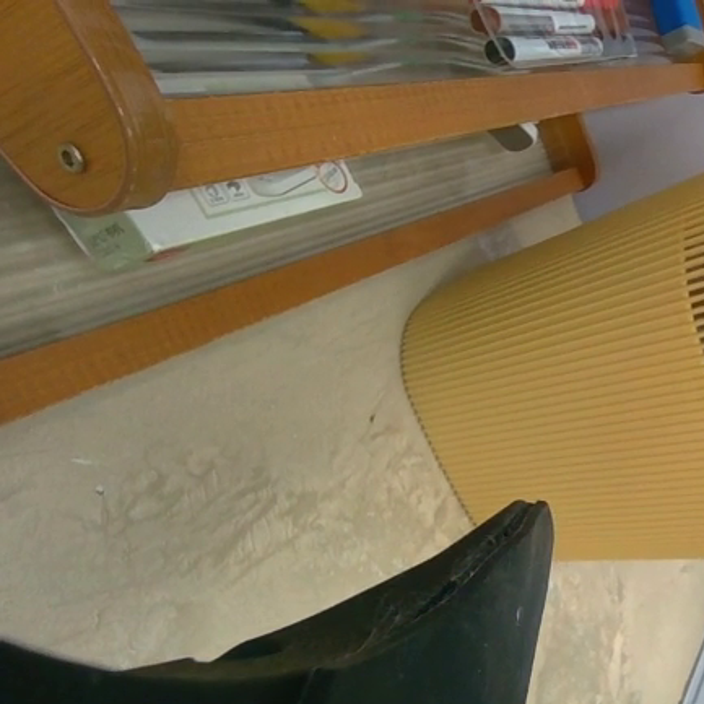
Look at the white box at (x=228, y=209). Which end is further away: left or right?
the right end
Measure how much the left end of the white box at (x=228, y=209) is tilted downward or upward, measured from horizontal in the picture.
downward by 15°
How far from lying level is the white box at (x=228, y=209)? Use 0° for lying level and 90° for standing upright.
1°
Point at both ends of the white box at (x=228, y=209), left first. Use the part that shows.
(x=80, y=249) and (x=353, y=174)
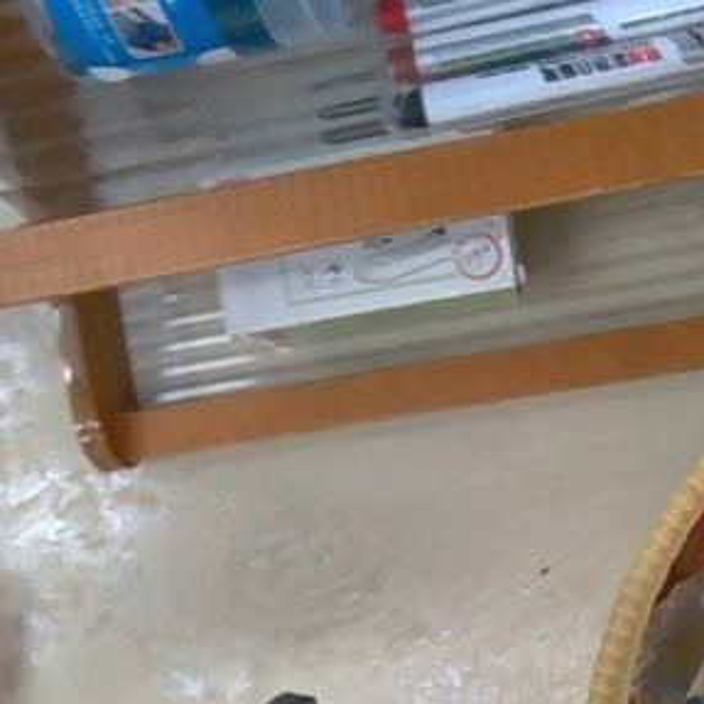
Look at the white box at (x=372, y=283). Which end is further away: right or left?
the left end
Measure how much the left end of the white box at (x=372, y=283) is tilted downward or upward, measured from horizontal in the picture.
downward by 11°
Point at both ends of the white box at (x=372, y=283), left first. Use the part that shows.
(x=223, y=312) and (x=518, y=254)
